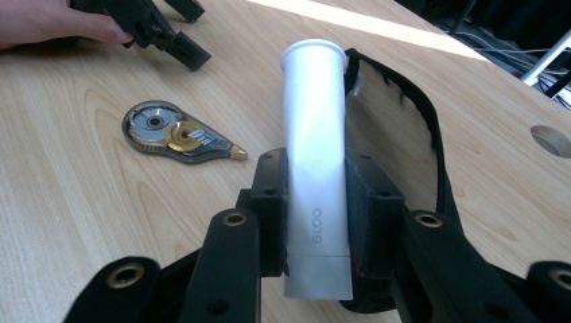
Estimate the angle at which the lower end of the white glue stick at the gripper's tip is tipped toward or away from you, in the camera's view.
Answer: Toward by 21 degrees
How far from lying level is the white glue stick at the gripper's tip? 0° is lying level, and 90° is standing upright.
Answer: 18 degrees
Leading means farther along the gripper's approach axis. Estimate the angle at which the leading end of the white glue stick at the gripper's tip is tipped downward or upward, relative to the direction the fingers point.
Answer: Up by 54 degrees
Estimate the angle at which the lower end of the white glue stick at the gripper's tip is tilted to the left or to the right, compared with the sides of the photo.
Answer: Right by 1 degree
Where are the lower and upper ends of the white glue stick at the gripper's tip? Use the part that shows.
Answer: (319,299) and (313,39)
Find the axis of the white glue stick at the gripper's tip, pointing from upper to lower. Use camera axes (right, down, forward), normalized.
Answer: [-0.01, 0.95, -0.32]
